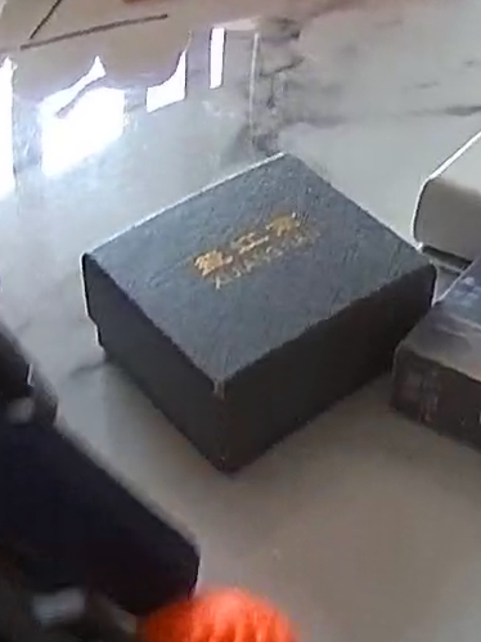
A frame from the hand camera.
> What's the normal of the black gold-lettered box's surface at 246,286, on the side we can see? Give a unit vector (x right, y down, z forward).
x=-0.06, y=-0.75, z=-0.65
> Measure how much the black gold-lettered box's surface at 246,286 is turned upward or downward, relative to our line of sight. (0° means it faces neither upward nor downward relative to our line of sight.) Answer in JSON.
{"direction": "up", "degrees": 51}
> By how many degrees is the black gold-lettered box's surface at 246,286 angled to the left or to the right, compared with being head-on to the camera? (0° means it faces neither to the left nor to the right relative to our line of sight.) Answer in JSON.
{"direction": "left", "degrees": 4}
